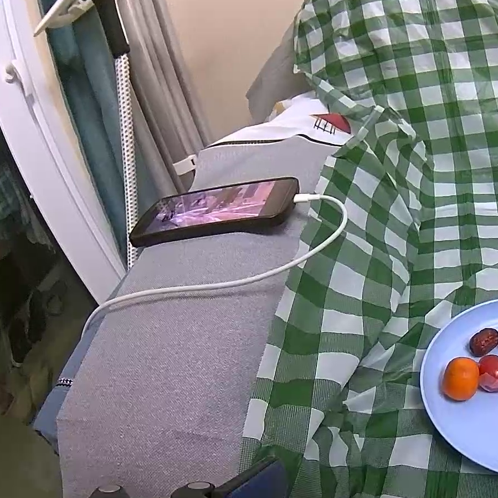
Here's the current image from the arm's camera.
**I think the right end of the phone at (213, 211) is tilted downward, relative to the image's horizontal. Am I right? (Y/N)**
N

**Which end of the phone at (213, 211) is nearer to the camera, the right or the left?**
right

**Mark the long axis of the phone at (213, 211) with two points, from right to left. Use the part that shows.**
(300, 198) and (128, 229)

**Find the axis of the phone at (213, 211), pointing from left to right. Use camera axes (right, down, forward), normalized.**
(0.94, -0.10, -0.31)

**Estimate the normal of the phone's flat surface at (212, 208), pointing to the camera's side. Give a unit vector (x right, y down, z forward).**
(-0.27, -0.80, -0.53)

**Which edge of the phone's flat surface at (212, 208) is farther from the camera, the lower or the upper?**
upper

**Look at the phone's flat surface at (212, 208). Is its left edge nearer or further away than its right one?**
further away

